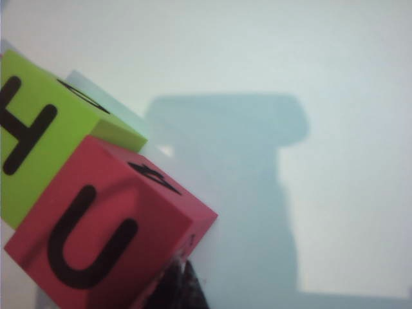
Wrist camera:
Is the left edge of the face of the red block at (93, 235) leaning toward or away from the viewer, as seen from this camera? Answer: away
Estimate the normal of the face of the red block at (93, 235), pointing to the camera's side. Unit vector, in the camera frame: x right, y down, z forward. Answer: [-0.13, -0.14, -0.98]
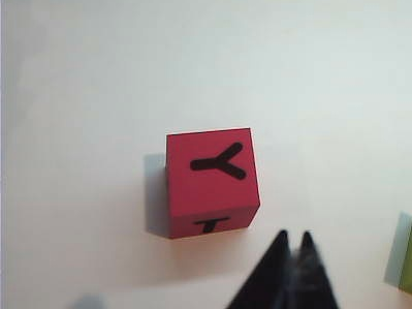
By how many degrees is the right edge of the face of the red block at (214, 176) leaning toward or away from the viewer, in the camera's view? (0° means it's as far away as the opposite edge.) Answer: 4 degrees away
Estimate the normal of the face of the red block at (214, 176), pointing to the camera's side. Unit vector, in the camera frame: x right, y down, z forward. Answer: [0.05, -0.37, -0.93]
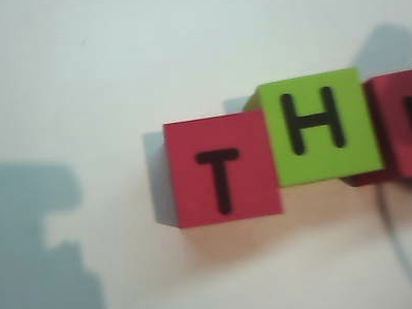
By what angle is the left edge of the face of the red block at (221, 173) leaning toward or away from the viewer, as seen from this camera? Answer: 6 degrees toward
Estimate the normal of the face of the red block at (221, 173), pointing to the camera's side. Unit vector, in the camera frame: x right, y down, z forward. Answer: [0.07, -0.18, -0.98]
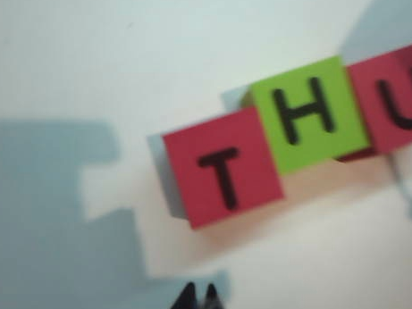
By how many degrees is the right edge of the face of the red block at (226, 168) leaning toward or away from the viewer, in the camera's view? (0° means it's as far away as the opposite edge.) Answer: 4 degrees away
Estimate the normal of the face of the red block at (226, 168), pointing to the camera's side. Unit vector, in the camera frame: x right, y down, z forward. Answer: [0.01, -0.02, -1.00]
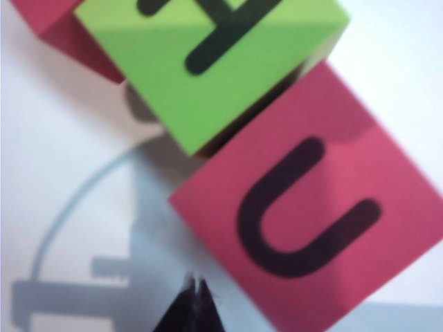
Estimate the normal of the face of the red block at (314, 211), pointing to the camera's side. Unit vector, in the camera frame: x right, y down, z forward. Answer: [-0.14, 0.01, -0.99]
